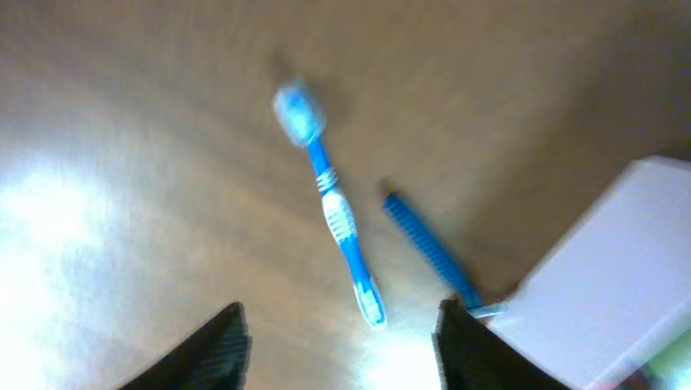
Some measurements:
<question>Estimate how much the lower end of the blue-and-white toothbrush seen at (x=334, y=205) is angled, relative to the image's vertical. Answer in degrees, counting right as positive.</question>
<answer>21</answer>
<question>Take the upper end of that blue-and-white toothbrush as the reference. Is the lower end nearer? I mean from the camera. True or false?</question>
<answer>False.</answer>
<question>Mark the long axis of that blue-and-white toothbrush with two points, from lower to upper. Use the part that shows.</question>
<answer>(x=380, y=327) and (x=288, y=83)</answer>
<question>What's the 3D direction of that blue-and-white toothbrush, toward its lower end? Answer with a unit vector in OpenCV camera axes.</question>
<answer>[0.33, 0.91, 0.24]</answer>
